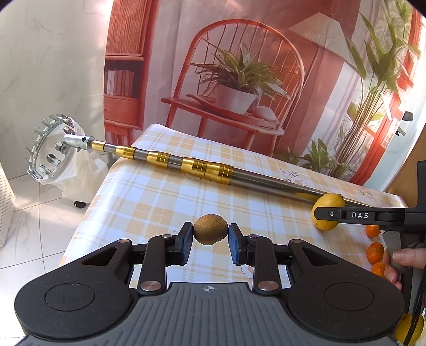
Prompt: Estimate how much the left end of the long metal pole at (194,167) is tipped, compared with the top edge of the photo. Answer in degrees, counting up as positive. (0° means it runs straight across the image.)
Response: 13

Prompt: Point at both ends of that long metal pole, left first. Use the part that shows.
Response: (63,138) and (326,199)

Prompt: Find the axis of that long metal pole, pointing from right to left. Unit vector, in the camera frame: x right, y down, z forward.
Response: (-0.97, -0.23, -0.06)

